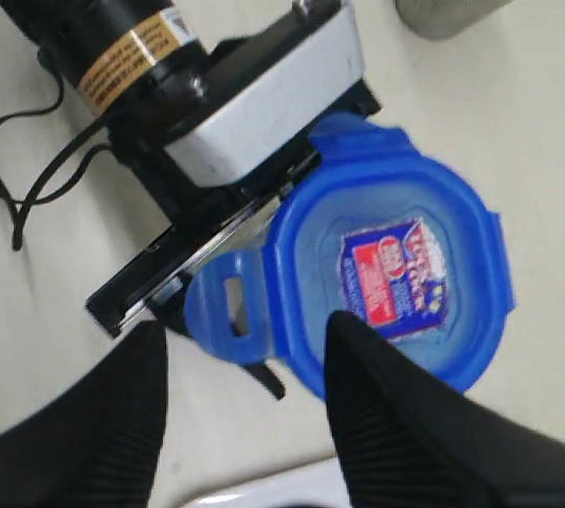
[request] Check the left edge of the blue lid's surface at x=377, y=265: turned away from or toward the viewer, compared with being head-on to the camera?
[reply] Toward
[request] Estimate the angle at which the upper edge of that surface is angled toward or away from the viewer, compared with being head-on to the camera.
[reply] Away by 4 deg
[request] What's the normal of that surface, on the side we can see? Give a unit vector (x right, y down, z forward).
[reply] [0.29, -0.07, -0.95]
